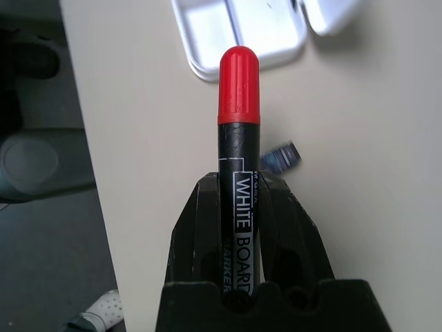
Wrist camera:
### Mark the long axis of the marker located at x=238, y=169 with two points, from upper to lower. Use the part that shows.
x=237, y=46 and x=239, y=294

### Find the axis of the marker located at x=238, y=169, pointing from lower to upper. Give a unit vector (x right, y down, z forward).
[-0.01, -1.00, 0.06]

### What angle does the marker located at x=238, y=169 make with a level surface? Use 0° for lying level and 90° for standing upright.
2 degrees.

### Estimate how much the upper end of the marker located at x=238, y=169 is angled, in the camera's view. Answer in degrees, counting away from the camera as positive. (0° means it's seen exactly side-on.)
3

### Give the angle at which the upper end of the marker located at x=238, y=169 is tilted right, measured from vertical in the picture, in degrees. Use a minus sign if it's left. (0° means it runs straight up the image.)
-1

